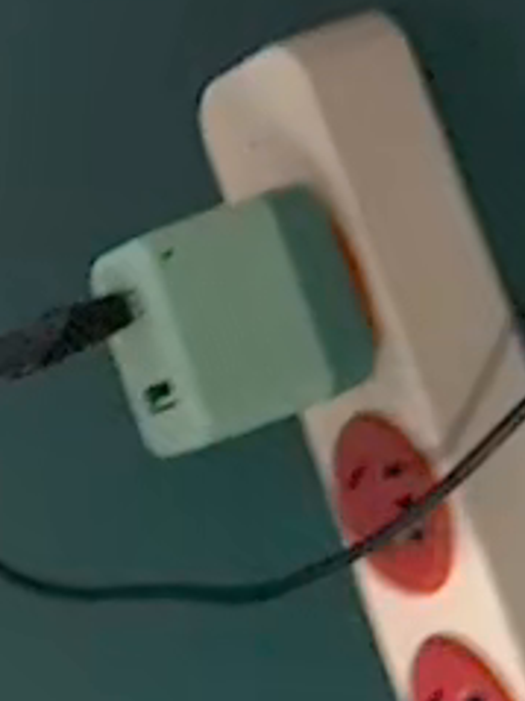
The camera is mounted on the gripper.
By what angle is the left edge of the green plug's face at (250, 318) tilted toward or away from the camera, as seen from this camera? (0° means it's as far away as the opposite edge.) 25 degrees toward the camera
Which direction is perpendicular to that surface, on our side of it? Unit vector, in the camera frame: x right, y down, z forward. (0.42, -0.14, -0.90)
